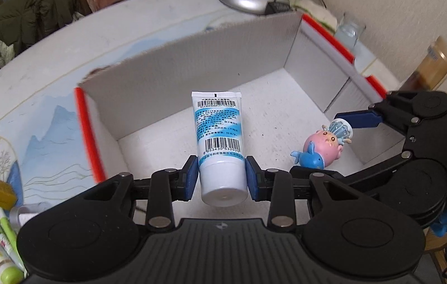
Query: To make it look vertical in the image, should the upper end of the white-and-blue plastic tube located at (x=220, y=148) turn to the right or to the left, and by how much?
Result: turn it right by 3°
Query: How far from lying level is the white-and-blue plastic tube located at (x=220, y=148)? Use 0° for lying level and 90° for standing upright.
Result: 10°
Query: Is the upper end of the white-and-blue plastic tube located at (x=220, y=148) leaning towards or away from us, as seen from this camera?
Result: away
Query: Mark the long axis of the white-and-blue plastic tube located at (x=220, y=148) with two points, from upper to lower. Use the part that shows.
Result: (x=217, y=89) and (x=223, y=206)
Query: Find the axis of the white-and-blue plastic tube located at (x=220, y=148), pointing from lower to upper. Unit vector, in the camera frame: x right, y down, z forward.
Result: (-0.05, -0.83, 0.56)
